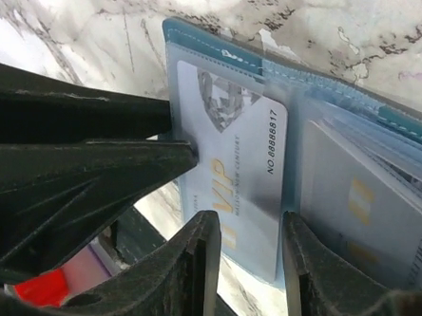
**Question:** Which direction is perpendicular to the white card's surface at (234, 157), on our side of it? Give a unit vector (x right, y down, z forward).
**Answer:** (-0.73, 0.40, -0.56)

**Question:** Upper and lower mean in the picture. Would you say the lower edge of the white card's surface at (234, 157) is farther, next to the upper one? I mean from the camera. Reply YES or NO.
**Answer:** YES

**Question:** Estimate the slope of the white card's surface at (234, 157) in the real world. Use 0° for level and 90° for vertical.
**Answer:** 5 deg

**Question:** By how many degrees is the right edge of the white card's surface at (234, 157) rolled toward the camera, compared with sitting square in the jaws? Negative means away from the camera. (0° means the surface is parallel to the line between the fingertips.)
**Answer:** 41

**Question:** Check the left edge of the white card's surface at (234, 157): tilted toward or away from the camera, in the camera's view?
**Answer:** away from the camera

